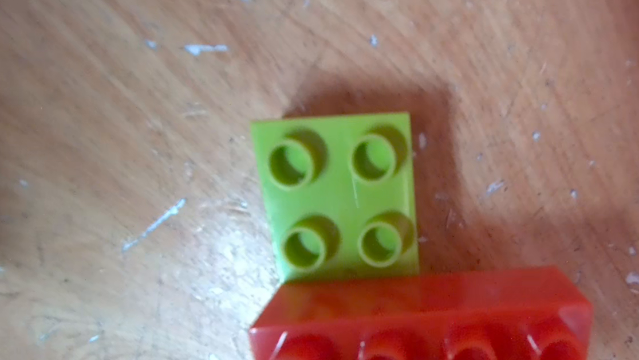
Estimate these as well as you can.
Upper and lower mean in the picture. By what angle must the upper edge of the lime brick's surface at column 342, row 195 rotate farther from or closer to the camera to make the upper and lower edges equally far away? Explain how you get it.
Normal (right, down, forward): x=-0.24, y=0.08, z=-0.97
Result: turn it 6° farther from the camera
